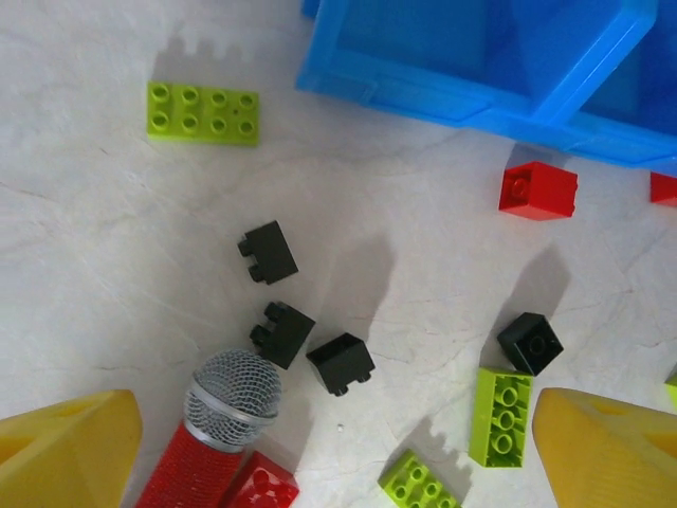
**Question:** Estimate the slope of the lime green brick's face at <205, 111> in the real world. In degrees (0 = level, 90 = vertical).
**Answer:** 1 deg

